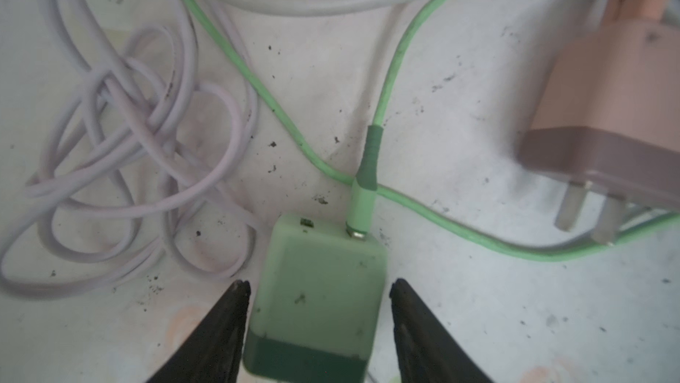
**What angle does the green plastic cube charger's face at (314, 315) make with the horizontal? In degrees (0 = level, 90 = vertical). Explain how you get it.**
Normal (right, down, forward): x=0.13, y=0.05, z=-0.99
Up: x=-0.04, y=0.17, z=-0.98
Result: 12 degrees

